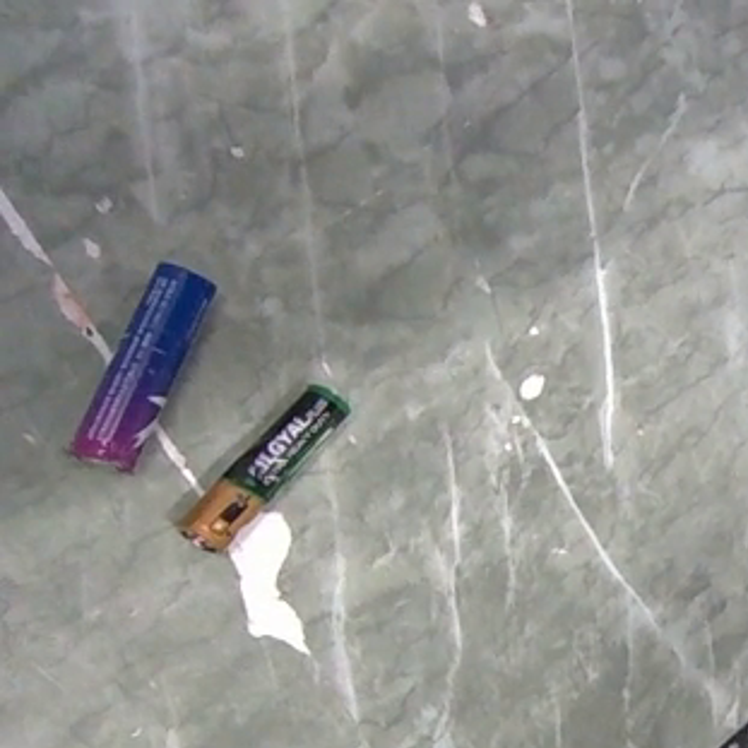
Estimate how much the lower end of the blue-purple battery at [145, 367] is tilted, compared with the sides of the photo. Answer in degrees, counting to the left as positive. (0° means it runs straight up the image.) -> 26
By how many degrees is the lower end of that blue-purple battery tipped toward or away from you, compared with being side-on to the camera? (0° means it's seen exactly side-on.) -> toward by 13°
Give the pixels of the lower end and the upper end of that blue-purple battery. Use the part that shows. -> [98, 464] and [191, 273]
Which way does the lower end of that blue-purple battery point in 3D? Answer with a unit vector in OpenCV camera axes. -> x=-0.36, y=0.89, z=-0.28
